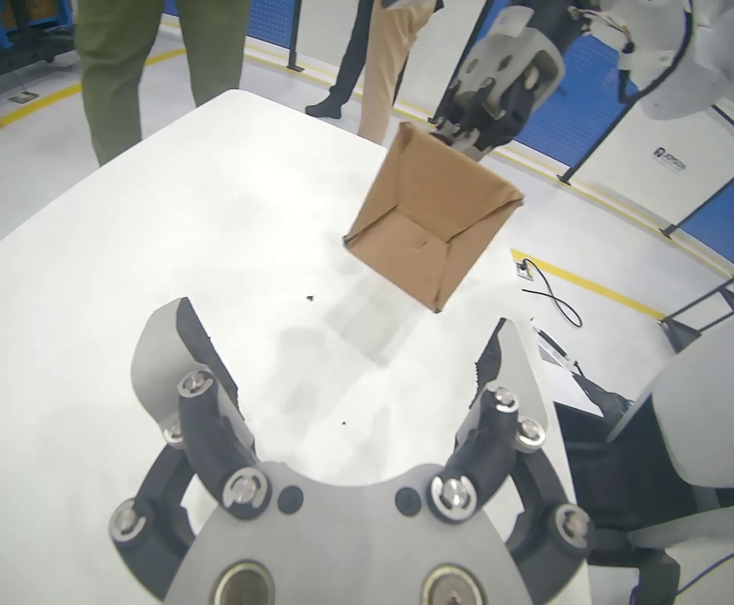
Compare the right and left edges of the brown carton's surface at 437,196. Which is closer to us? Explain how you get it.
Normal (right, down, forward): (-0.46, 0.43, -0.77)
Result: Right
